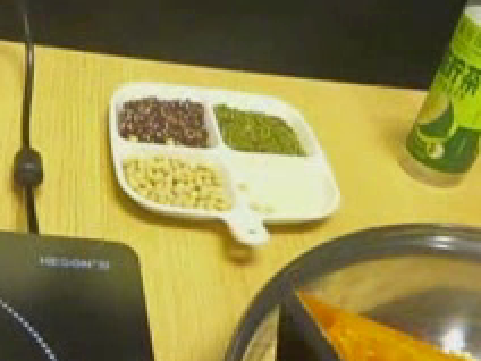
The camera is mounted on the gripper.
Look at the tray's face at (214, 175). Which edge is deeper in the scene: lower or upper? The upper edge
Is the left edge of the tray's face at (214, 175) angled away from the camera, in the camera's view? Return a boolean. False
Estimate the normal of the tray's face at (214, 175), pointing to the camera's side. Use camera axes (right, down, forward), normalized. [0.25, -0.74, -0.62]
